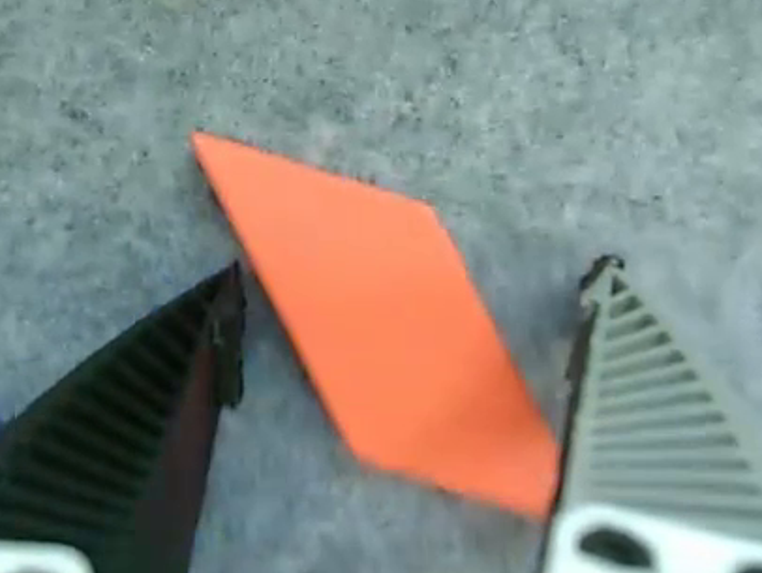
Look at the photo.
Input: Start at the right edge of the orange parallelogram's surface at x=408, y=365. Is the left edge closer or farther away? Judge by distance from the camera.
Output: closer
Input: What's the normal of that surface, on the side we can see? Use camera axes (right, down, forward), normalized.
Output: [0.17, 0.03, -0.99]
